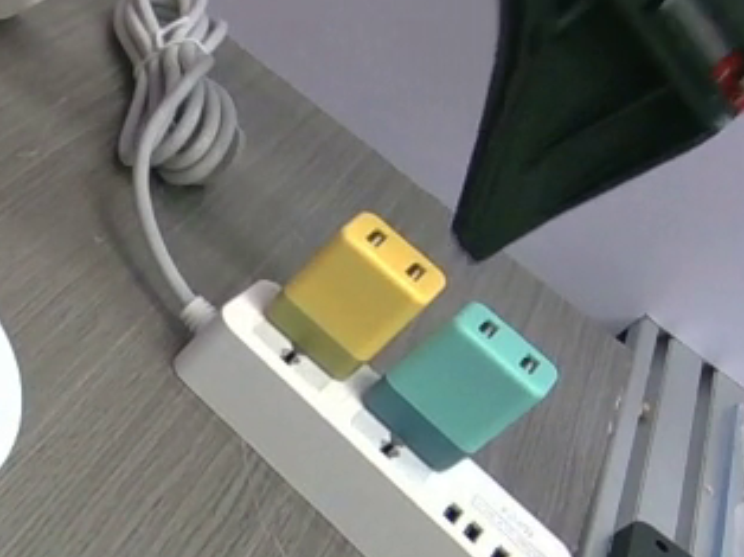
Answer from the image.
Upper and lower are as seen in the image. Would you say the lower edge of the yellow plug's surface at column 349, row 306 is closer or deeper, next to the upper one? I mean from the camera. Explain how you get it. Normal (right, down, forward): [-0.13, 0.37, -0.92]
Result: Deeper
